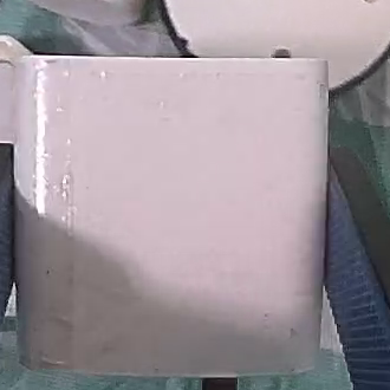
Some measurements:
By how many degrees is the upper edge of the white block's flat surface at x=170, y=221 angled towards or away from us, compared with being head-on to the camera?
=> 11° towards us.
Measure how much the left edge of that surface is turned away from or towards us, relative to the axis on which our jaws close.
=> 0°.
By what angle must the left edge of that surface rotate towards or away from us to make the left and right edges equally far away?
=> 0°.
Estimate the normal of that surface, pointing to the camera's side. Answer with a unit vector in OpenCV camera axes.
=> (0.04, 0.15, -0.99)
